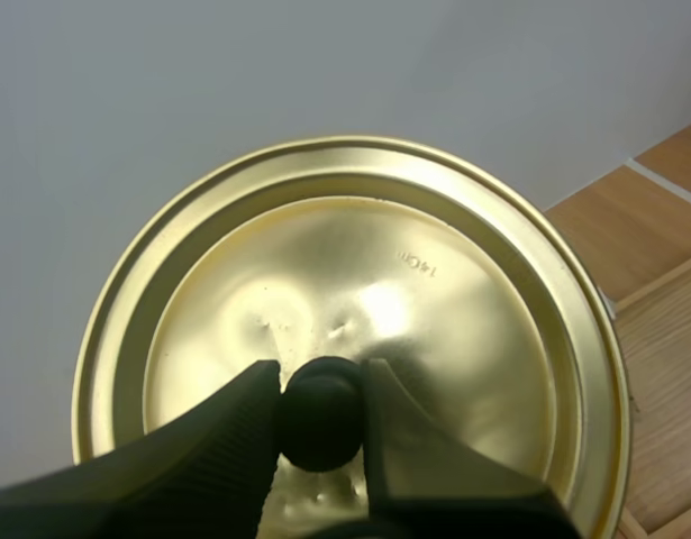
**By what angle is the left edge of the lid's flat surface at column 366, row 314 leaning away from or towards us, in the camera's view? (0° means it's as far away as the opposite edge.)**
6° away from us

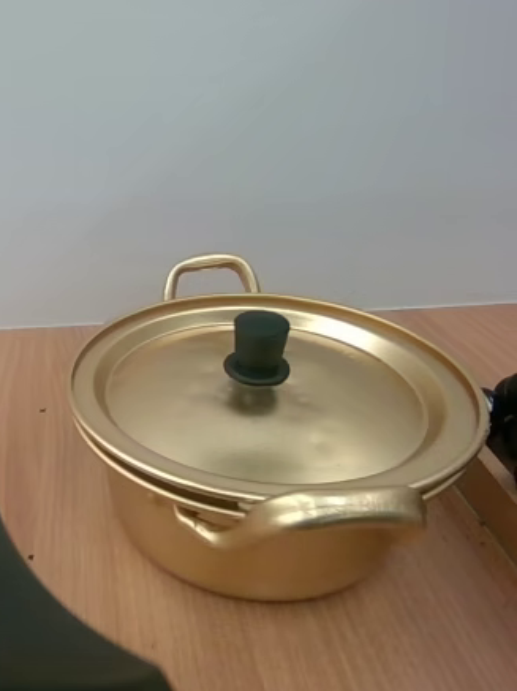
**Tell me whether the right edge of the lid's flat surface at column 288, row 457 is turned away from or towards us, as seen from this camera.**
away from us

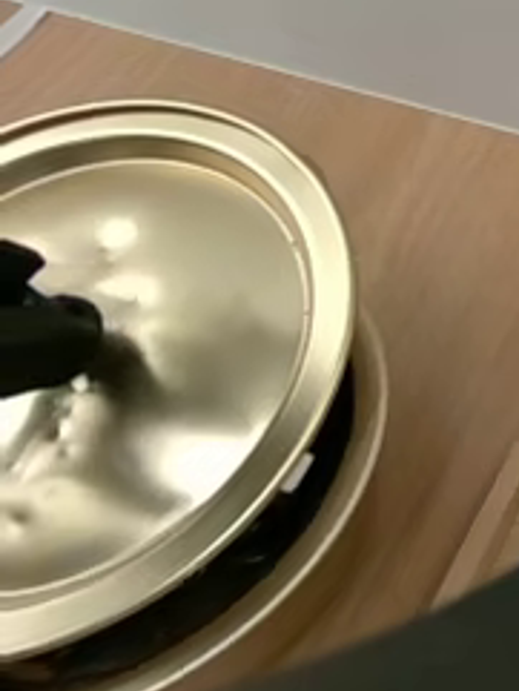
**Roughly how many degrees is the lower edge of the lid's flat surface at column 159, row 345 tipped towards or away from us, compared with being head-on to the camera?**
23° towards us

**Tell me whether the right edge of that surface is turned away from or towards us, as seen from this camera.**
towards us

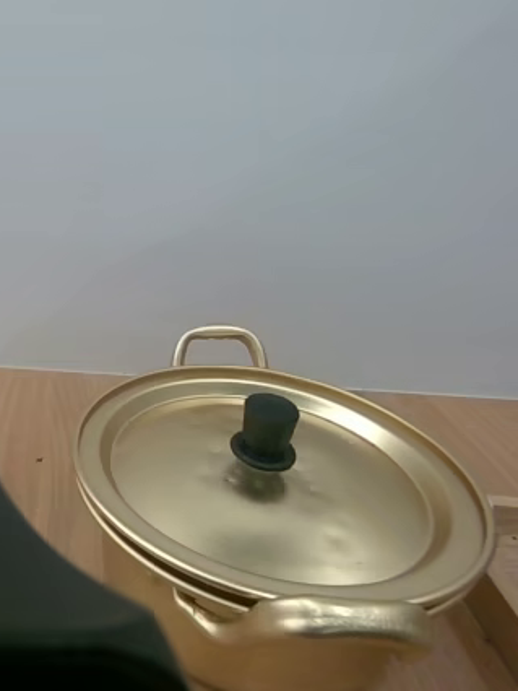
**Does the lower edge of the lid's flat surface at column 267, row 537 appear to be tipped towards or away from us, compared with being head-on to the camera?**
towards us

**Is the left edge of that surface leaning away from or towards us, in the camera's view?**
towards us

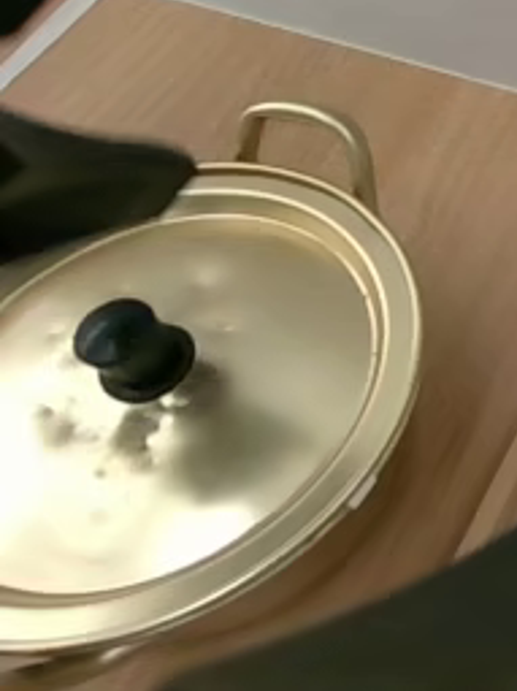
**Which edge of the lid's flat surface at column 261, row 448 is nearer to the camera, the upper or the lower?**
the lower edge

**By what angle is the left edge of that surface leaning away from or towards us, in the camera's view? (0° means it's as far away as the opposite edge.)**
17° away from us

